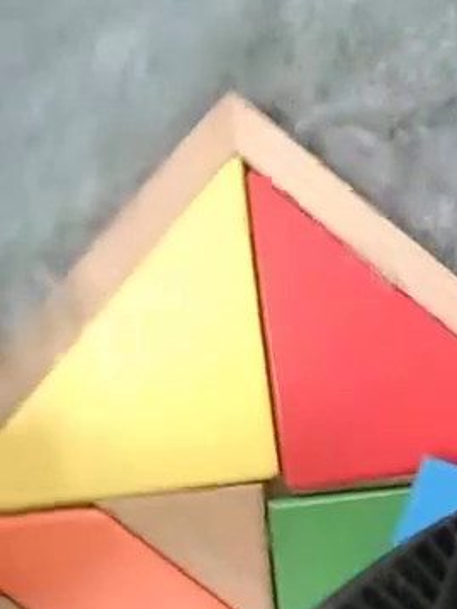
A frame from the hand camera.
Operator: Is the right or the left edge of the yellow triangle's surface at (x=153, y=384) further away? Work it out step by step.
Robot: Normal (right, down, forward): x=-0.28, y=-0.11, z=-0.95
Result: the left edge
